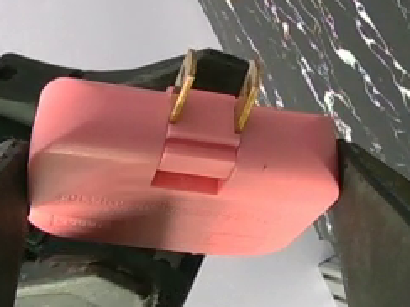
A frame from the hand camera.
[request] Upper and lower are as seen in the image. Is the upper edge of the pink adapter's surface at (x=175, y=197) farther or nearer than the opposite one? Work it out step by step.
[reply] Normal (right, down, forward): x=0.00, y=0.79, z=-0.62
Result: nearer
